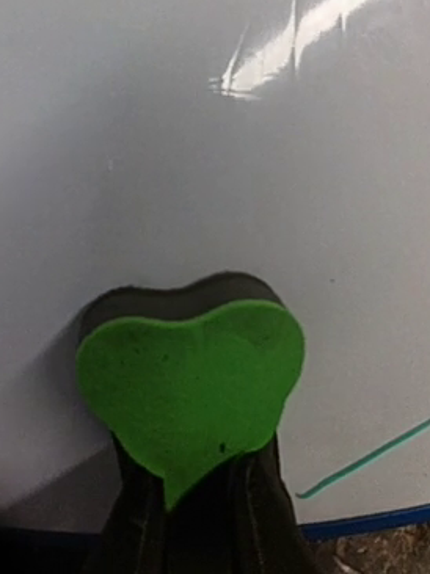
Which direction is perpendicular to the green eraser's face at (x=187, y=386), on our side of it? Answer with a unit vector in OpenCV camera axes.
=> x=0.11, y=0.18, z=-0.98
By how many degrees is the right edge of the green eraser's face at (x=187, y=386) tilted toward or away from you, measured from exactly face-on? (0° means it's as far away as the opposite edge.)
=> 4 degrees away from me
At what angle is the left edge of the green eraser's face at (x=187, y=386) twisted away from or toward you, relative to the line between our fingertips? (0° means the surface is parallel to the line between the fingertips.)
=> 5 degrees toward me
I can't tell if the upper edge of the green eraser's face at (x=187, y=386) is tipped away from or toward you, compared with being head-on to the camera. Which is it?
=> toward me
